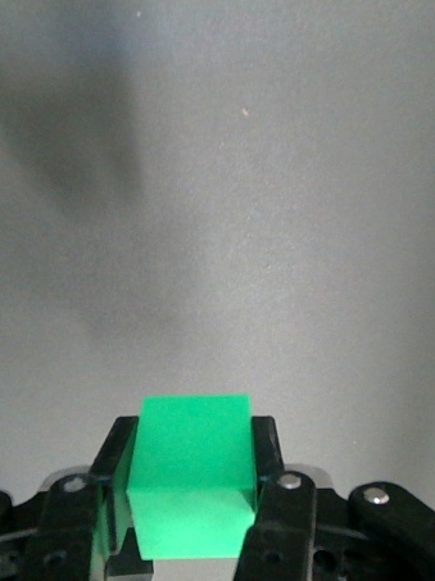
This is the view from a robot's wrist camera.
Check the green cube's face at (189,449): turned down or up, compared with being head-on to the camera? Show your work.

Normal (right, down, forward): [-0.02, -0.83, -0.56]
Result: up

